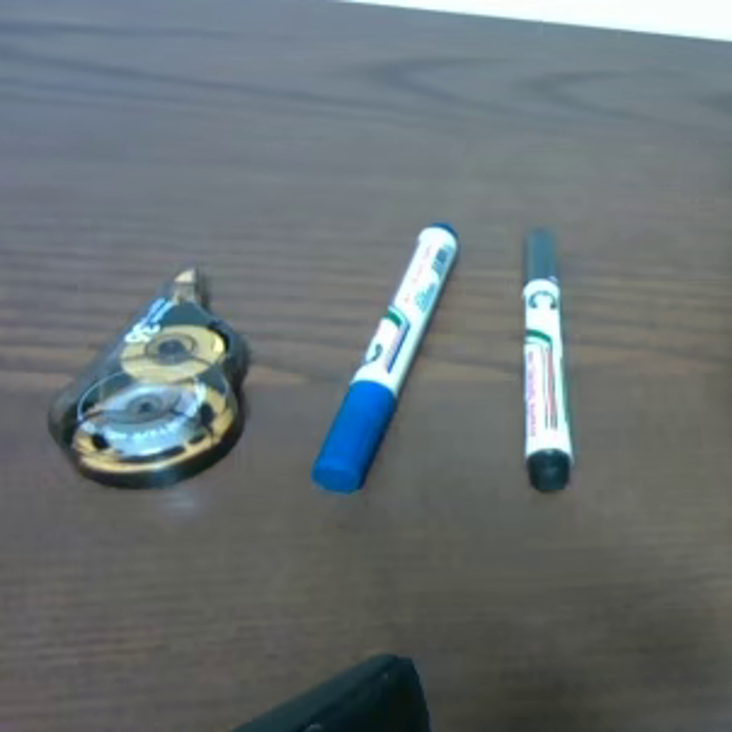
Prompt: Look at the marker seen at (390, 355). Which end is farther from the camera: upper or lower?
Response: Upper.

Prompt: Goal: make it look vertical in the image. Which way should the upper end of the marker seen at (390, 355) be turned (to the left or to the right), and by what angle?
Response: Turn it left by 24 degrees.

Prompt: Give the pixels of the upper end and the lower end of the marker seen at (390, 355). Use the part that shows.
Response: (448, 226) and (330, 489)

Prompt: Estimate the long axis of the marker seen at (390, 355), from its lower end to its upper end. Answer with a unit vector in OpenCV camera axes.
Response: x=0.30, y=-0.69, z=0.66

